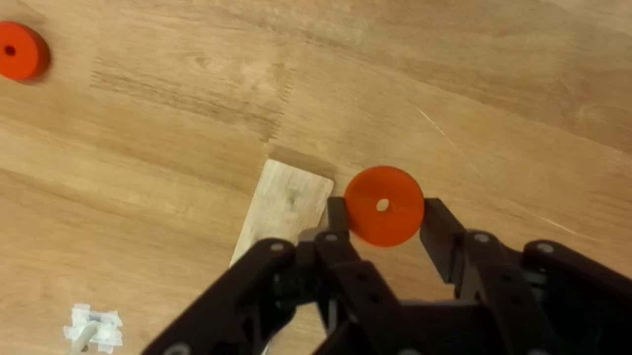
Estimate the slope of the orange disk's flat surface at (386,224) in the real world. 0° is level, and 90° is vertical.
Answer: 13°
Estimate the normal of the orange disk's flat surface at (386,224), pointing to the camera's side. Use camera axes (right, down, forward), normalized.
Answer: (-0.03, 0.06, -1.00)
